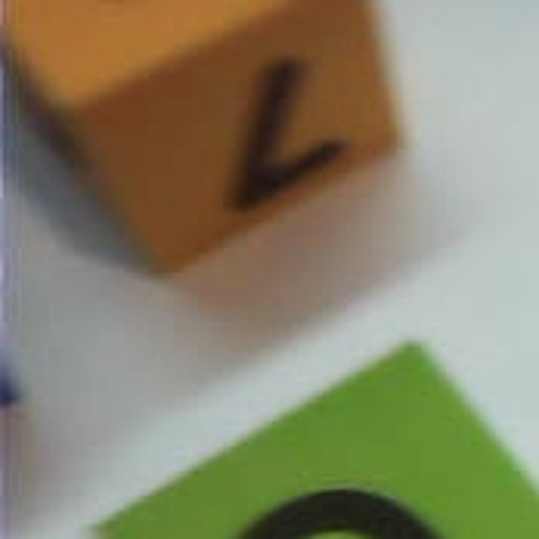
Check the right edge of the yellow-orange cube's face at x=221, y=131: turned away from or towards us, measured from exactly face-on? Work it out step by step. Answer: Normal (right, down, forward): [0.53, 0.71, -0.47]
Result: away from us
